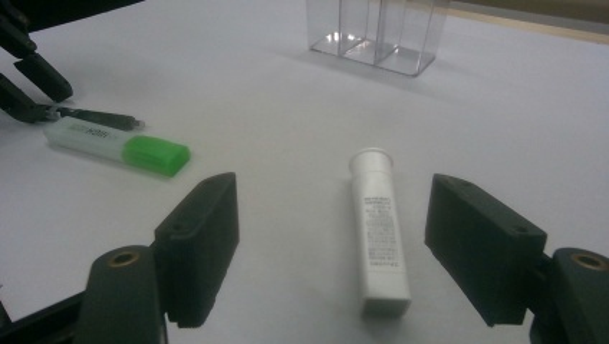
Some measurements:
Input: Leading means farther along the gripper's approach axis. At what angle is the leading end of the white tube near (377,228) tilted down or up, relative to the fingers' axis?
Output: 30 degrees up
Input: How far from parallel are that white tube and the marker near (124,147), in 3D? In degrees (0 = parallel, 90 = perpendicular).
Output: 72 degrees
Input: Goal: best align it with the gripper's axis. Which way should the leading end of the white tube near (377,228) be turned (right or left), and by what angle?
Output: Turn it 3 degrees left
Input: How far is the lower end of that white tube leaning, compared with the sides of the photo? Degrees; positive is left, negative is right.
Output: -7
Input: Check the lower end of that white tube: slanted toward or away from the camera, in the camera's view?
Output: Toward
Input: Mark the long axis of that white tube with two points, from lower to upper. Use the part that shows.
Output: (388,316) and (367,149)
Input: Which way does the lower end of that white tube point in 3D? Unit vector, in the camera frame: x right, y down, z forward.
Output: (-0.05, 0.73, -0.68)
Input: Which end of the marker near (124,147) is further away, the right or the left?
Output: Left
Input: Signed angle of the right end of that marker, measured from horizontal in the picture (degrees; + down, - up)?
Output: 14
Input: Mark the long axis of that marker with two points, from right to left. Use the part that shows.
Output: (187,163) and (45,127)
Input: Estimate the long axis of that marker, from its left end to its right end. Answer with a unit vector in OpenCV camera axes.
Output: (0.94, 0.22, -0.28)
